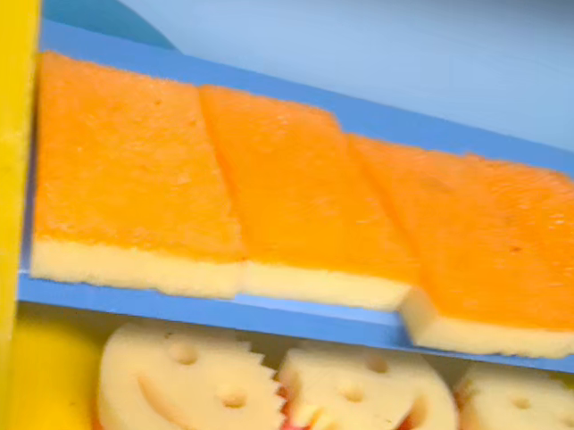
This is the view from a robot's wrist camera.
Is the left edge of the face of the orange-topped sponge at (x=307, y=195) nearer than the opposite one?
Yes
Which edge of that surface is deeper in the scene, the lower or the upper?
The upper edge
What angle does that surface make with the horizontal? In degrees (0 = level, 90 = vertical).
2 deg
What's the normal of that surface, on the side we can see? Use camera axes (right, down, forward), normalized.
(0.33, -0.80, -0.50)
